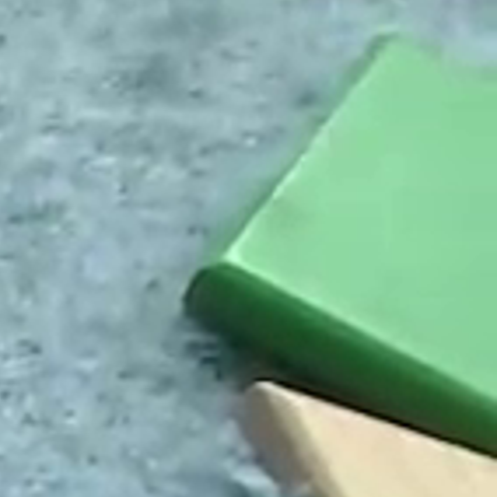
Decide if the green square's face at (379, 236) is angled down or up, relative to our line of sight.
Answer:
up
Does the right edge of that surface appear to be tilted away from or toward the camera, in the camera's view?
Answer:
away from the camera
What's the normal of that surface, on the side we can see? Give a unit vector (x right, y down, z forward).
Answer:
x=0.26, y=-0.56, z=-0.79
